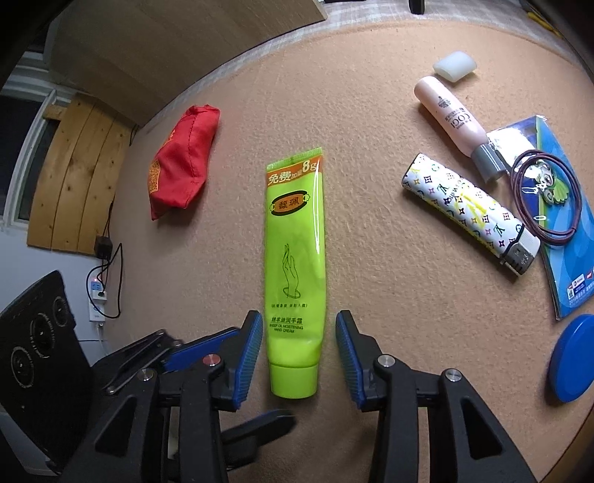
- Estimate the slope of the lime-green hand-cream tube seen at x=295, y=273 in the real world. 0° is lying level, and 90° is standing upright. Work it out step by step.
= Ends: upper x=296, y=146; lower x=294, y=399
Axis, lower to upper (right, down, forward): [0.01, -0.97, 0.25]
Up: [-0.52, -0.16, -0.84]
Result: 4°
